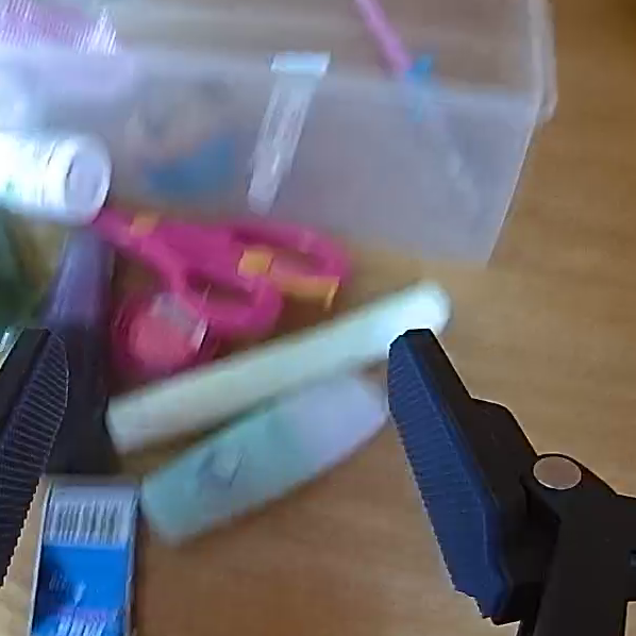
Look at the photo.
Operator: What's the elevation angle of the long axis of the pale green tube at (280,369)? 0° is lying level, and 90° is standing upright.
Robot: 0 degrees.
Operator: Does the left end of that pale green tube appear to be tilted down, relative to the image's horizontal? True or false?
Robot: True.
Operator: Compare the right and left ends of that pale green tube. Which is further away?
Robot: Right.
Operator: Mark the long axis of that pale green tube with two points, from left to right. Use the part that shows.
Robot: (109,434) and (447,295)
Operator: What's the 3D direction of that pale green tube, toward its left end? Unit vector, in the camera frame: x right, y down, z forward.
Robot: (-0.90, 0.37, -0.22)
